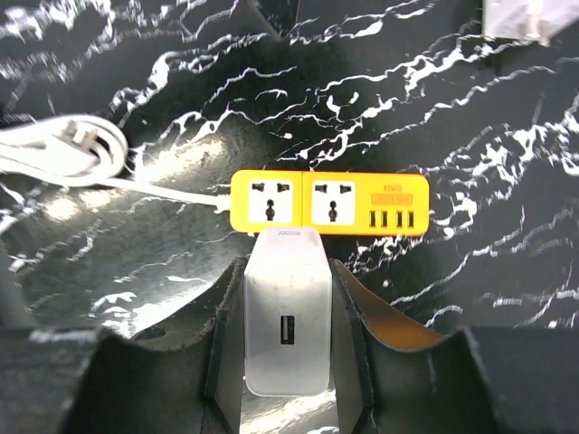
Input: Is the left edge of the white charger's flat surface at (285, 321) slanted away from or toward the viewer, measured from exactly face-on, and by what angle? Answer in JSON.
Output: {"direction": "away", "degrees": 3}
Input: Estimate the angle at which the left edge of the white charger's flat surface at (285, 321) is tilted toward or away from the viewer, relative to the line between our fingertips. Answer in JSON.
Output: {"direction": "away", "degrees": 2}
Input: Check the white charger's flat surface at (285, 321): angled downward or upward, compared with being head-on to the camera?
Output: down
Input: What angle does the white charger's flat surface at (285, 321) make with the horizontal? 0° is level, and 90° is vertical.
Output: 10 deg
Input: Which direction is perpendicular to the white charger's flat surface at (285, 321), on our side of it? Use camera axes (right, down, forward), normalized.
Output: x=-0.04, y=0.11, z=-0.99
